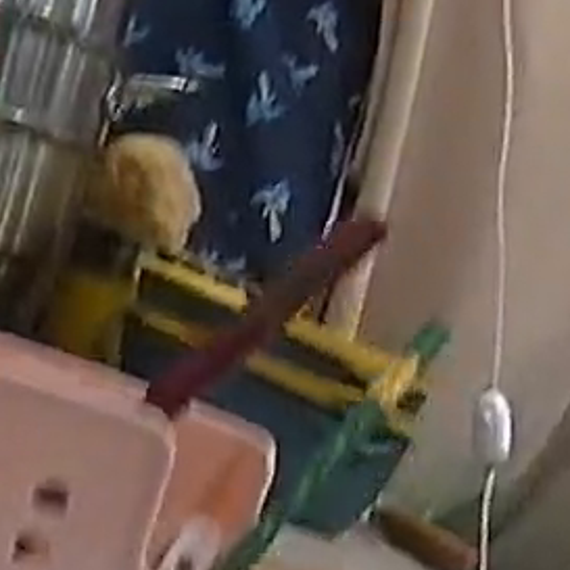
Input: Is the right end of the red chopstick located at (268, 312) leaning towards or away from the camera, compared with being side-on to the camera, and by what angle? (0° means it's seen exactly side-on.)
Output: 6° away from the camera
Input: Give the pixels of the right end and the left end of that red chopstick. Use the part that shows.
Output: (378, 214) and (157, 412)
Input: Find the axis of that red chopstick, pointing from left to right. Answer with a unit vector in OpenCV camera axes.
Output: [0.73, -0.68, 0.13]
